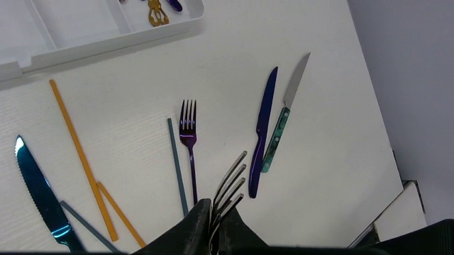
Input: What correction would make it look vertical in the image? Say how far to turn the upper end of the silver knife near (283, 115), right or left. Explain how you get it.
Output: Ends: upper (305, 51); lower (263, 172)
Result: Turn it left by 19 deg
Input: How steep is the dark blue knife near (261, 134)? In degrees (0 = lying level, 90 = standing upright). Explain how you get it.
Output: Ends: upper (273, 67); lower (251, 197)
Axis, lower to upper (right, down, forward): (0.18, -0.94, 0.29)
Up: (0.51, -0.16, -0.85)
Result: 1 deg
